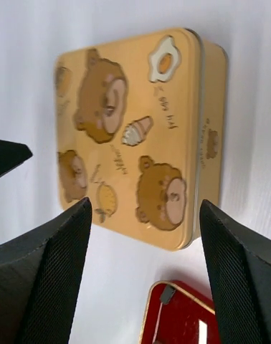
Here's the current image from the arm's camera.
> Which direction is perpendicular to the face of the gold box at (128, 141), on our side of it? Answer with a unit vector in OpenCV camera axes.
(-0.67, 0.13, -0.73)
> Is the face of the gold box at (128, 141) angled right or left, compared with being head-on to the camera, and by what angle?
left by 43 deg
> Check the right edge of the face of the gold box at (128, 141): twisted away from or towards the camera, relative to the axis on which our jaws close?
towards the camera
